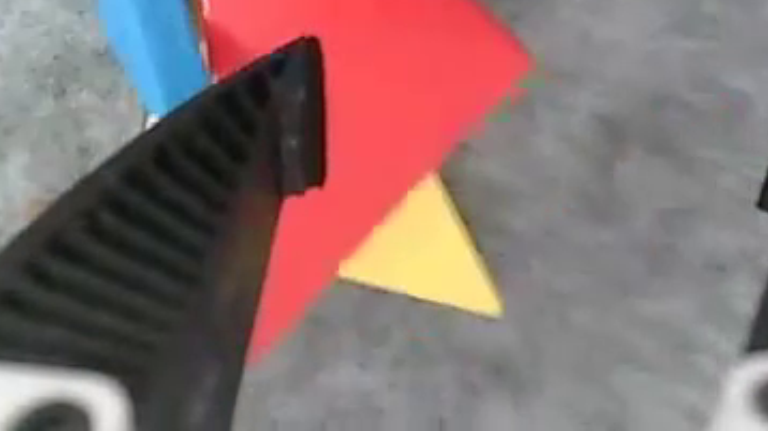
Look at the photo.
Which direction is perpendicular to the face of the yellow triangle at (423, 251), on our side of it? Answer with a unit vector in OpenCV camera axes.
(0.07, 0.59, -0.80)
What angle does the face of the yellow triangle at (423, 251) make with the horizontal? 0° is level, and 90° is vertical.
4°.
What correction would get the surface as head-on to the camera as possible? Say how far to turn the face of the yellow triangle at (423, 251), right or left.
Turn it left by 8°.
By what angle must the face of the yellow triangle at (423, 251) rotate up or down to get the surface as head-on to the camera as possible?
Turn it up by 38°.
